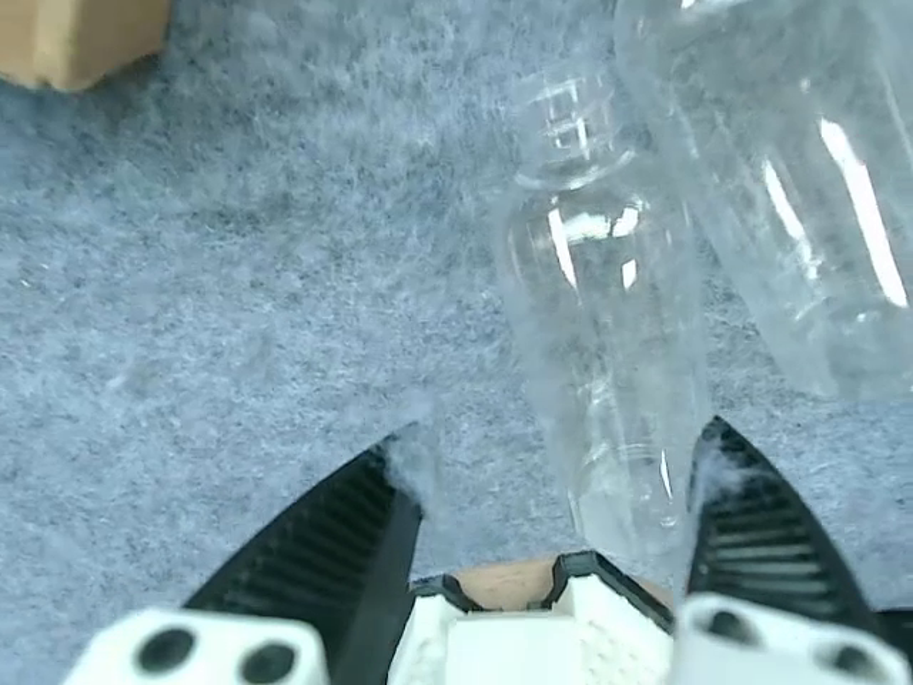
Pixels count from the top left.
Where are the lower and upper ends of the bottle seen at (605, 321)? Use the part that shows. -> (644, 578) and (567, 65)
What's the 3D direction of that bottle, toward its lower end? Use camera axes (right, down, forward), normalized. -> x=0.24, y=0.82, z=0.51
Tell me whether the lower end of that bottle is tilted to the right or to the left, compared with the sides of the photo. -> to the right
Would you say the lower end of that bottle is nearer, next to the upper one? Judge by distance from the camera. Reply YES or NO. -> NO
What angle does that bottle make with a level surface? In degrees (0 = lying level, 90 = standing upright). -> 0°
